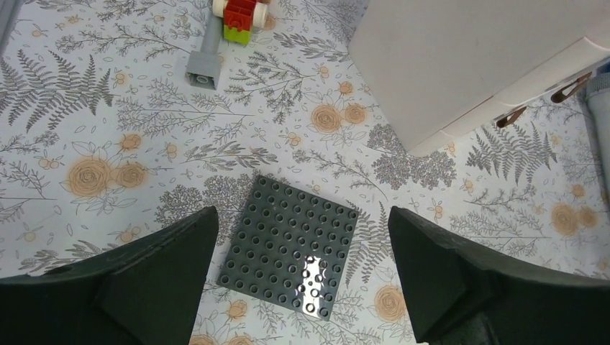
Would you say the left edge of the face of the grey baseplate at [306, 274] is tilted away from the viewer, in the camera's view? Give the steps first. Normal (right, down, forward): (0.21, -0.23, -0.95)
Result: no
